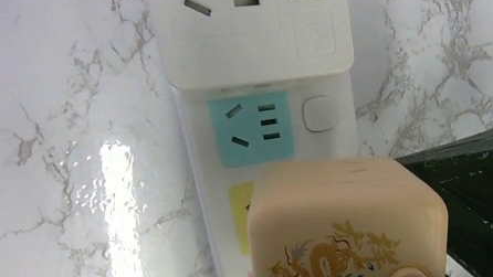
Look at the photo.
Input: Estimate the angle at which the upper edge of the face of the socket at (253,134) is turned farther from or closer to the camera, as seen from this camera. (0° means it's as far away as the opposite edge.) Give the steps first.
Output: Normal (right, down, forward): (0.12, 0.03, -0.99)
Result: 1 degree closer.
